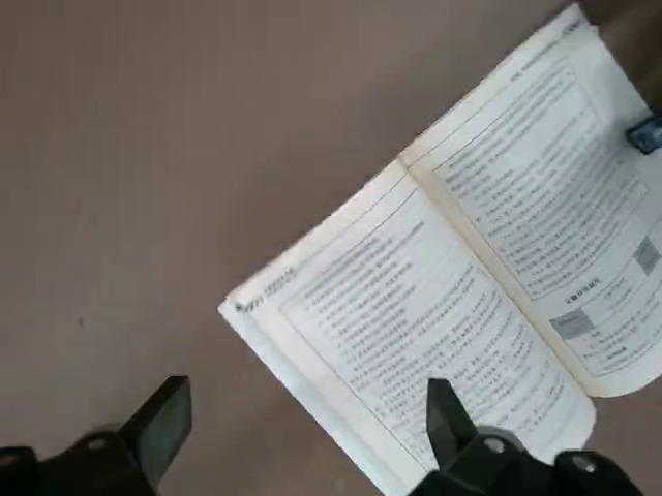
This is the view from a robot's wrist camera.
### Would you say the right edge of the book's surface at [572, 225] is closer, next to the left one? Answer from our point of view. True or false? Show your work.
Normal (right, down, forward): [0.15, 0.03, -0.99]
Result: false

